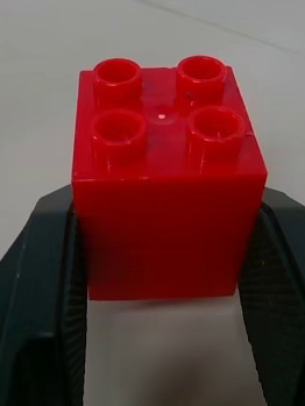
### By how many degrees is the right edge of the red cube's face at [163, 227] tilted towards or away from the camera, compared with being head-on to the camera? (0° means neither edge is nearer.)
7 degrees away

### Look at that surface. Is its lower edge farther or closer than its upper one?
farther

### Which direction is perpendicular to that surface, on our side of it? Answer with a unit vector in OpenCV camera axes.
[0.07, 0.69, -0.72]

